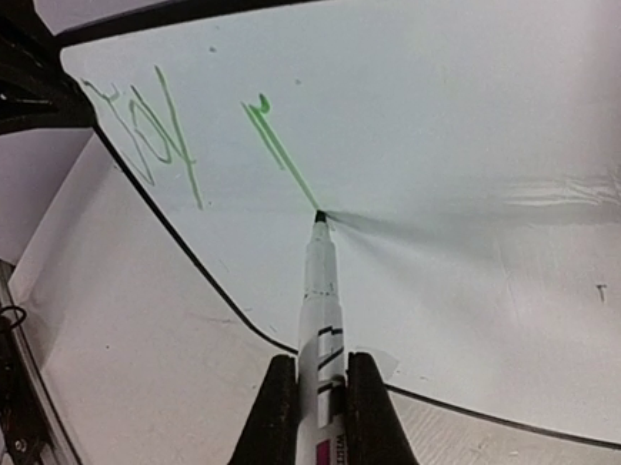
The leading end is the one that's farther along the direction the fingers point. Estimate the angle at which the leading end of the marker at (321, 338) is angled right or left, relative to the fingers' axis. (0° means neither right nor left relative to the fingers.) Left by 1°.
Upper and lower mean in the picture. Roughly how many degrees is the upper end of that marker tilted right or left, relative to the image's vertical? Left by 1°.
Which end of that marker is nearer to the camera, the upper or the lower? Lower.
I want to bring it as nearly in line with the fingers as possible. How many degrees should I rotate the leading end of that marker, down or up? Turn it up by 7°.
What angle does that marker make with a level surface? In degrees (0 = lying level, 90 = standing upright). 31°.
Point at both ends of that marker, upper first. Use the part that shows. (320, 211) and (323, 464)
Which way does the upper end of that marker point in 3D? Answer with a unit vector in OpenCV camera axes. [0.01, -0.53, 0.85]
